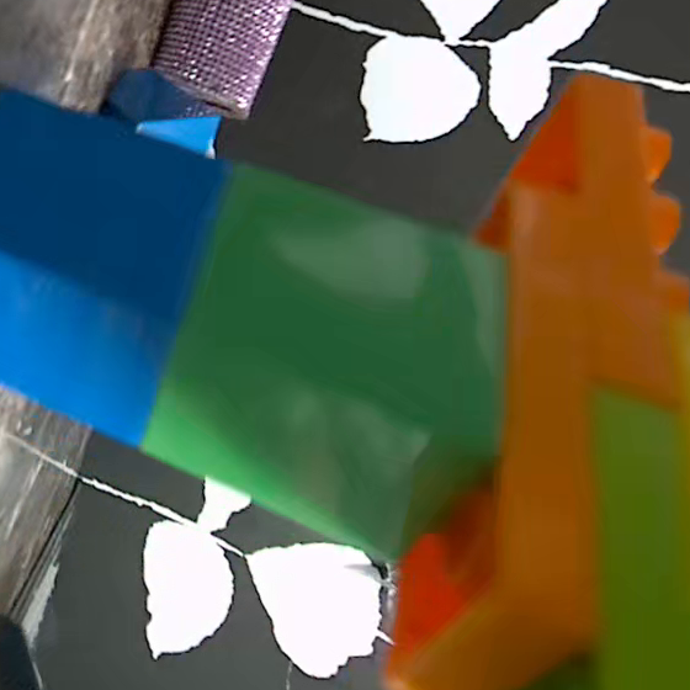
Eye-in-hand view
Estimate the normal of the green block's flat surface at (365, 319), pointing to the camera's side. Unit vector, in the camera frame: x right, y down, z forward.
(0.31, -0.55, -0.78)
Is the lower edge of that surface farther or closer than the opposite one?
Closer
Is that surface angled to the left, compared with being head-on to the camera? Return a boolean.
False
